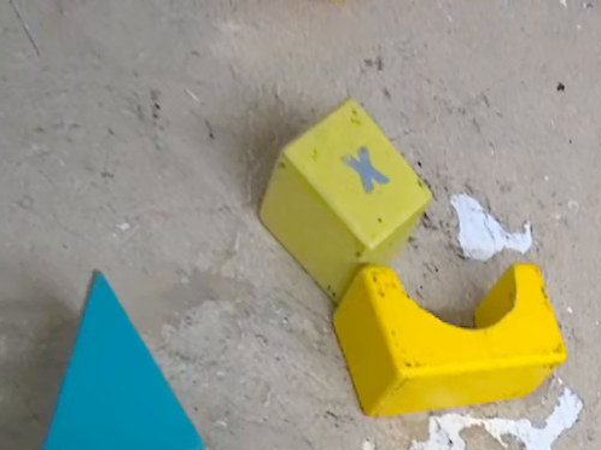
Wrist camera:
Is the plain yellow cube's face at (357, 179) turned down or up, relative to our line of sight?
Up.
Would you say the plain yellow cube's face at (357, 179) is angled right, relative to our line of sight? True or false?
True.
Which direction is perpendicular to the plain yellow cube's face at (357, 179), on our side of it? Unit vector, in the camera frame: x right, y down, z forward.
[0.29, -0.53, -0.80]
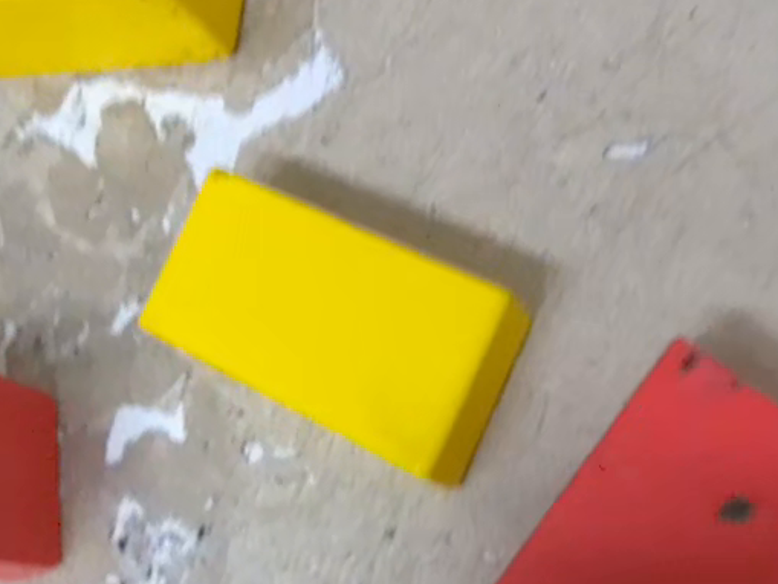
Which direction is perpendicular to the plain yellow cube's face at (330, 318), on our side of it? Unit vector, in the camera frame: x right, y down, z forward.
[-0.37, -0.27, -0.89]
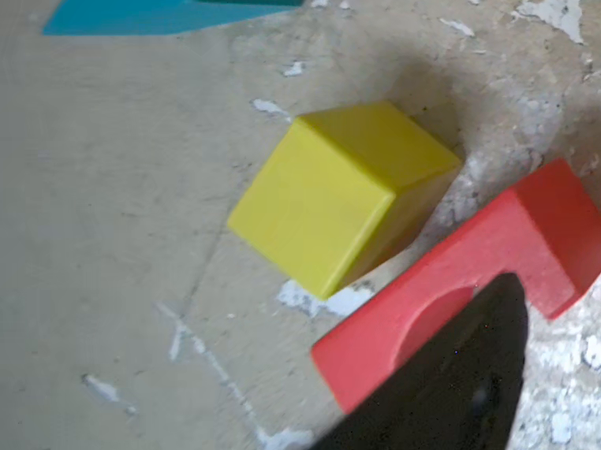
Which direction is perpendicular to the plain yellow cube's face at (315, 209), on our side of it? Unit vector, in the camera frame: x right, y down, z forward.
[-0.64, 0.27, -0.72]
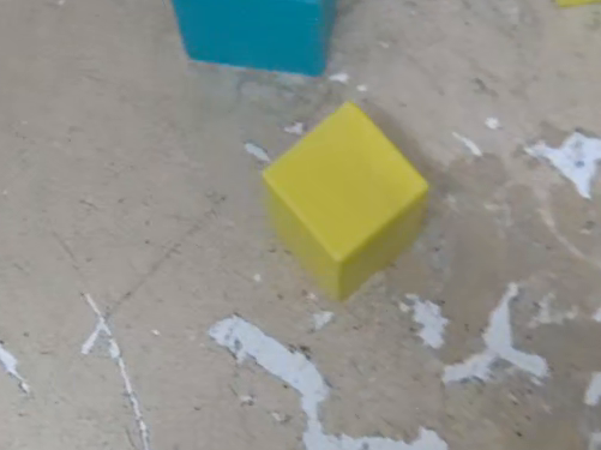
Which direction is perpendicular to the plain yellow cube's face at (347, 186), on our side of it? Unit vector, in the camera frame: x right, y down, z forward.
[-0.03, -0.39, -0.92]
